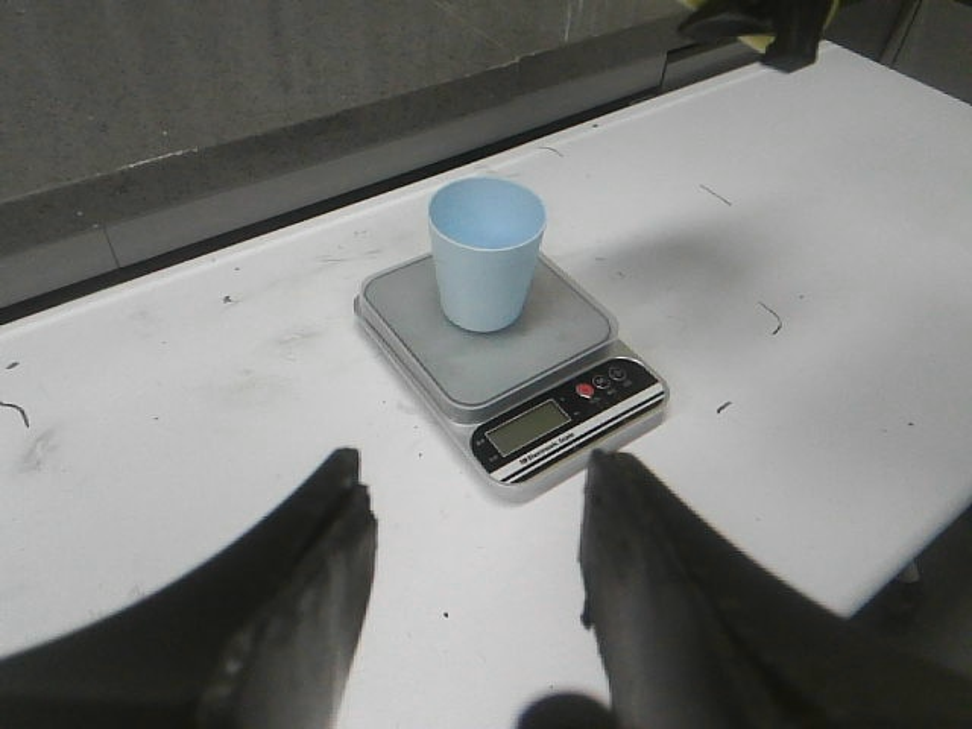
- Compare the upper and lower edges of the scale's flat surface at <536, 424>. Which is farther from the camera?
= the upper edge
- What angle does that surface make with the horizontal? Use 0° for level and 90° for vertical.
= 7 degrees
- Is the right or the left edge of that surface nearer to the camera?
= the left edge
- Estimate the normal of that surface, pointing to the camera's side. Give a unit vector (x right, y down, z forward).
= x=0.11, y=-0.61, z=-0.78
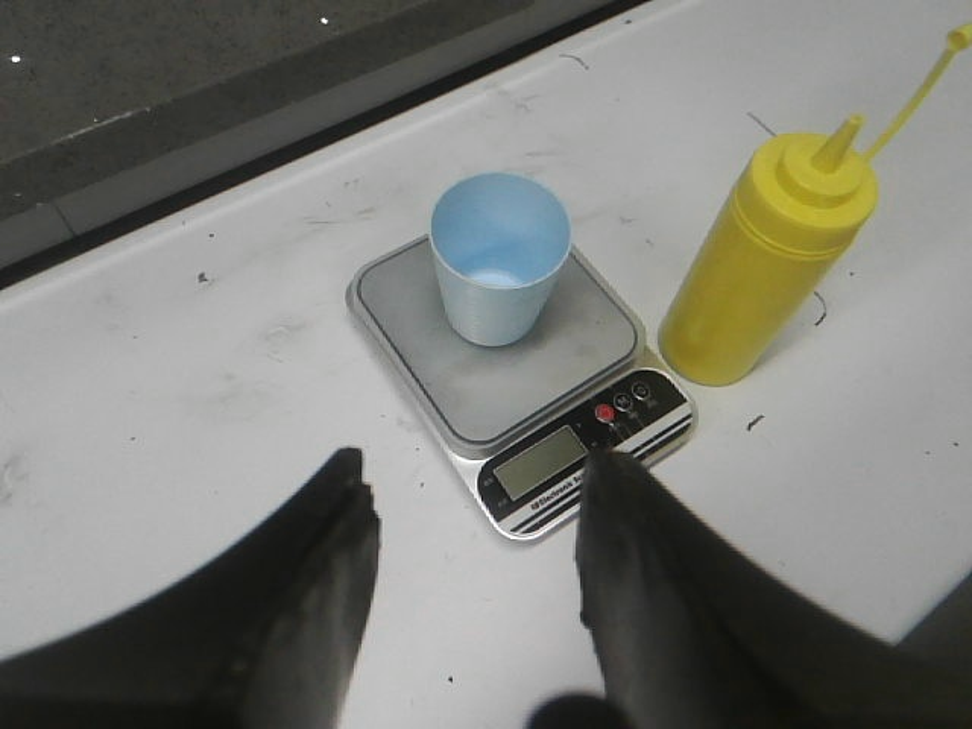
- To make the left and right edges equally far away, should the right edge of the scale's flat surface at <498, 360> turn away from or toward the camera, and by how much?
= turn it toward the camera by 5 degrees
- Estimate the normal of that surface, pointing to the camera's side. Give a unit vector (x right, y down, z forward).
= x=0.06, y=-0.46, z=-0.89
